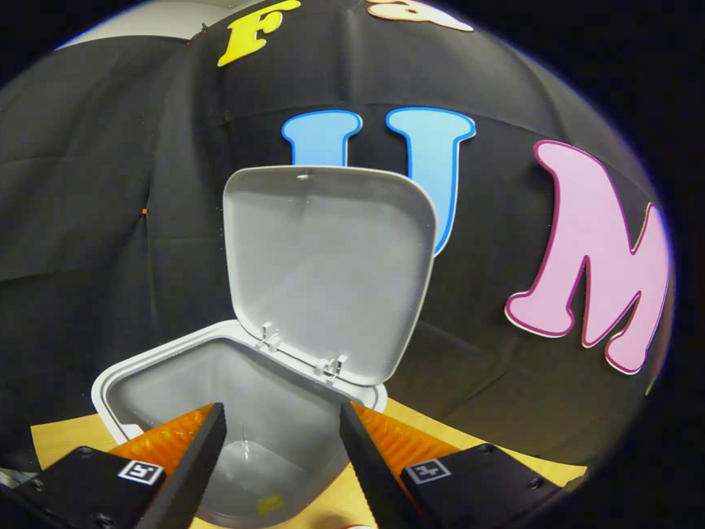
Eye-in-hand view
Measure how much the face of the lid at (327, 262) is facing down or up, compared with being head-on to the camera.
16° down
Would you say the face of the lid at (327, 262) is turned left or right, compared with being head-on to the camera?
left
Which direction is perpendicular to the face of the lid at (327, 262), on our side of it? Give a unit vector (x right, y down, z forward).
(-0.43, 0.23, -0.87)
